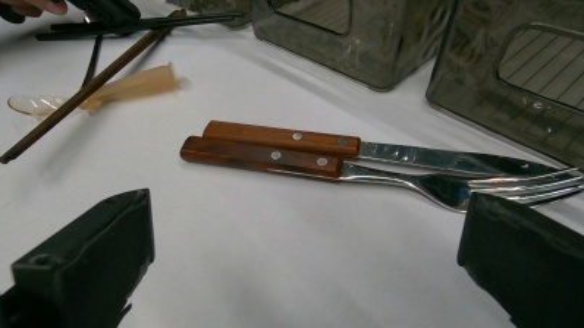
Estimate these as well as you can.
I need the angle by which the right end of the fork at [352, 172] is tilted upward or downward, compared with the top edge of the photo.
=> 9 degrees downward
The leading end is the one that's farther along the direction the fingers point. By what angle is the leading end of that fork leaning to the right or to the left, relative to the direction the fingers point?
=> 74 degrees to the left
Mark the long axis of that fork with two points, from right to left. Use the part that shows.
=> [580, 207] and [181, 147]
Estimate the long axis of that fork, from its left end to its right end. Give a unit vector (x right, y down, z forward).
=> (0.97, 0.15, -0.18)
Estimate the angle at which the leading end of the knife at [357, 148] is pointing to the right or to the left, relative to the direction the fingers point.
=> 74 degrees to the left
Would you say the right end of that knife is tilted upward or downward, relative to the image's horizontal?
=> downward
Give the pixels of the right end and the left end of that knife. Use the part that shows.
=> [555, 176] and [203, 126]
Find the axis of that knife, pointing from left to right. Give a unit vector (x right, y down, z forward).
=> (0.97, 0.16, -0.17)
